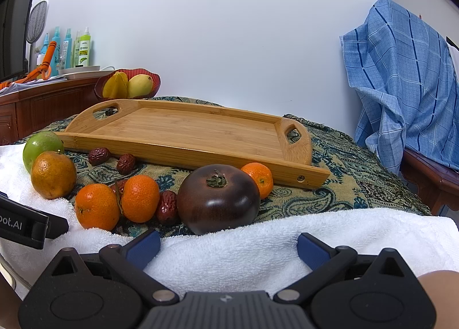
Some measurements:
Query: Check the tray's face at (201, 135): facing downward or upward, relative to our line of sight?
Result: upward
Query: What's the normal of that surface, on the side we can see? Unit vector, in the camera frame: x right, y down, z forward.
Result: x=0.12, y=-0.90, z=-0.41
